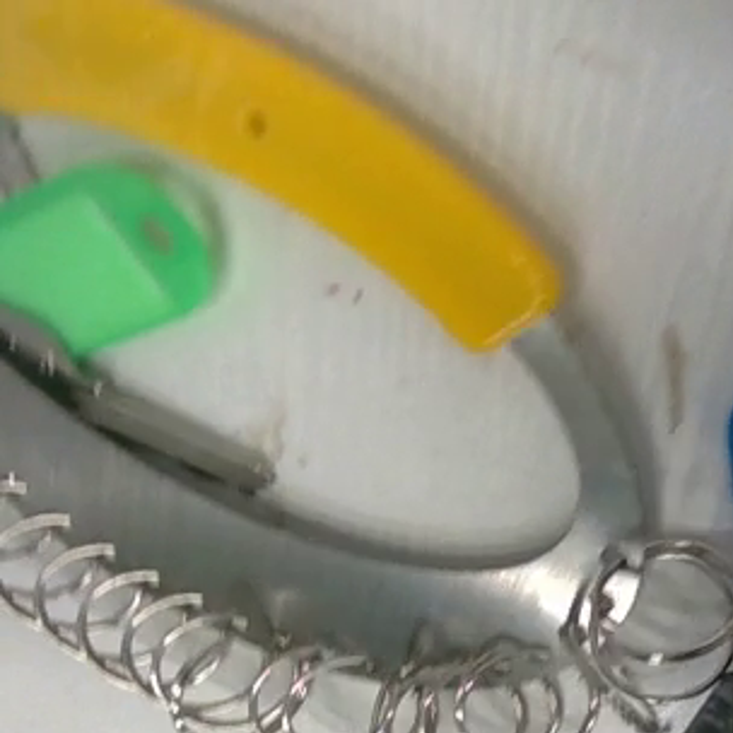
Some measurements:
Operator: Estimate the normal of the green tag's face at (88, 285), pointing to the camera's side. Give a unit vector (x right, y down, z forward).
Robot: (-0.53, 0.38, -0.76)
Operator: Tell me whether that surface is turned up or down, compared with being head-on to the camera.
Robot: down
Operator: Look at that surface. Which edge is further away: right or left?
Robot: left
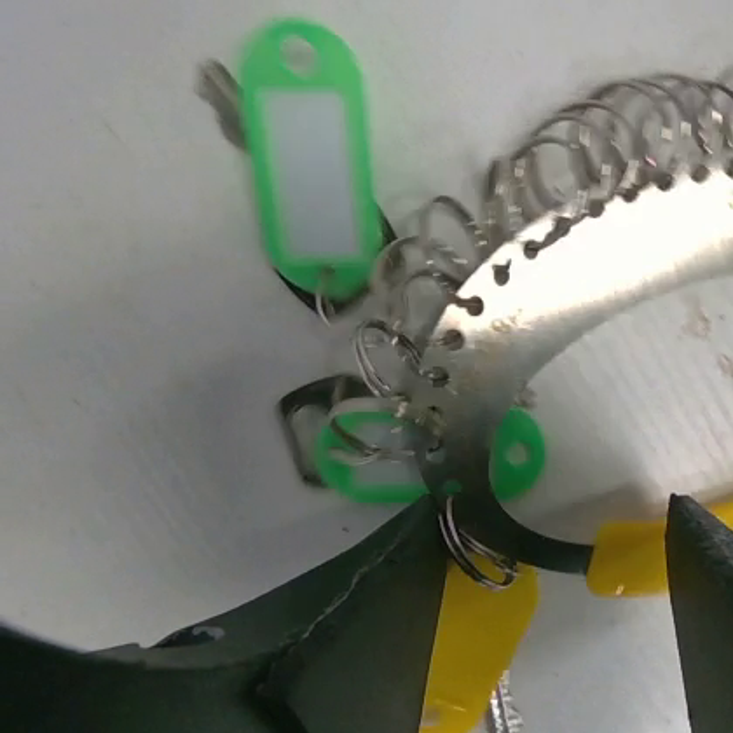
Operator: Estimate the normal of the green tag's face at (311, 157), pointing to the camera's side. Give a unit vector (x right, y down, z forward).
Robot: (-0.07, 0.06, -1.00)
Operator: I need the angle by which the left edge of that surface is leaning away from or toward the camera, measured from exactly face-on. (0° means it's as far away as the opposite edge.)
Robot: away by 8°
